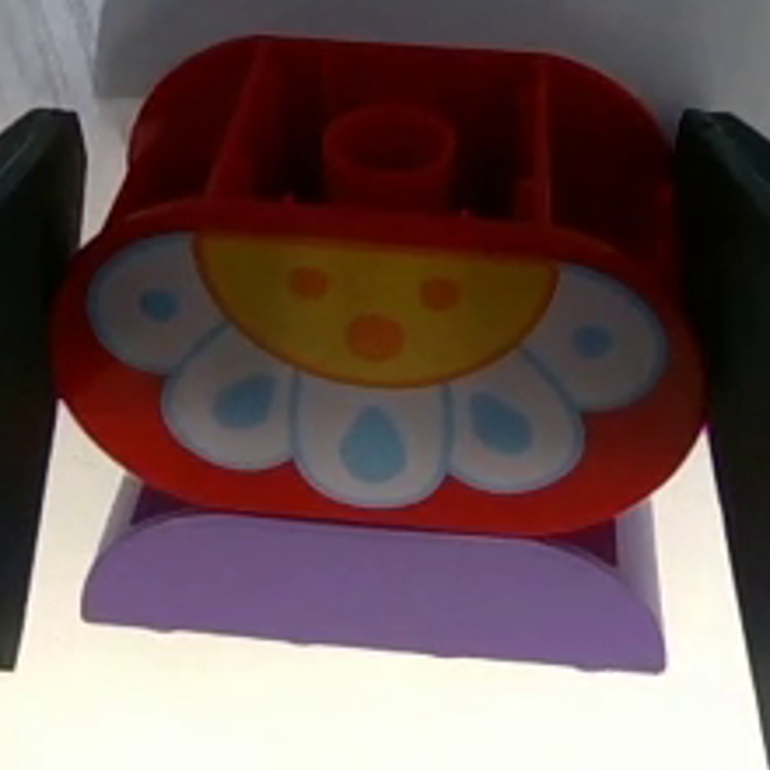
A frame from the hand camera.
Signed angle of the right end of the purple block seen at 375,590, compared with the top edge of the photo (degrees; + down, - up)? 5
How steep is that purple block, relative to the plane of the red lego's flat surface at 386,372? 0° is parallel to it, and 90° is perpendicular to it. 0°
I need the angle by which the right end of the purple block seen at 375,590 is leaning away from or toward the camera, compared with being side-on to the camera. toward by 3°
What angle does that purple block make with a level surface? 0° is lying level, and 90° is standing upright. 1°
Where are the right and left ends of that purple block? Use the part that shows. 663,617 and 89,562
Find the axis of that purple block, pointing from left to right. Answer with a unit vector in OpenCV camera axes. [0.99, 0.08, -0.06]
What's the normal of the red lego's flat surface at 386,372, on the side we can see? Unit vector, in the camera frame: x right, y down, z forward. [-0.10, 0.66, -0.74]
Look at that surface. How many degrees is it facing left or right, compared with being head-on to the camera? left by 7°
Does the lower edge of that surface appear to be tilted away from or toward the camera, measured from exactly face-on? away
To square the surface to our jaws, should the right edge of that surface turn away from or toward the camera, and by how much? turn it away from the camera by 6°
